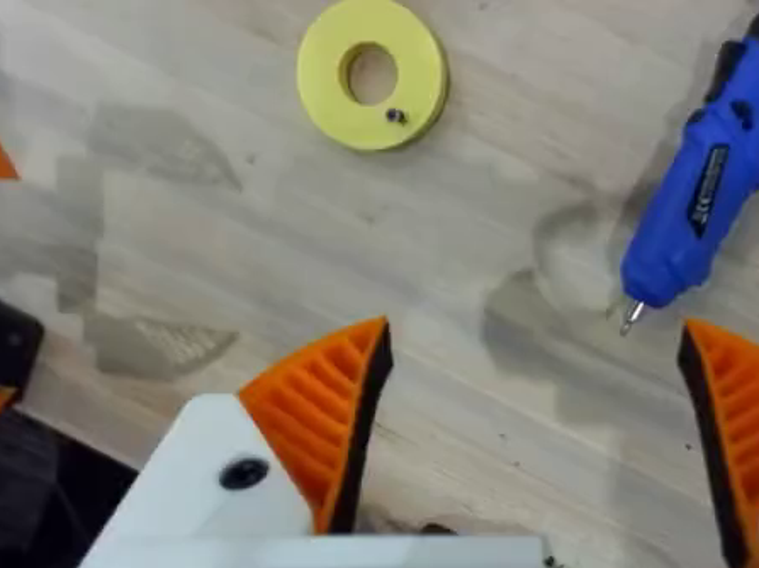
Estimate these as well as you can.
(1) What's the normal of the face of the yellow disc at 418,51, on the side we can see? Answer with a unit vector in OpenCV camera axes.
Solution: (-0.31, 0.14, -0.94)
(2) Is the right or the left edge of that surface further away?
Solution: left
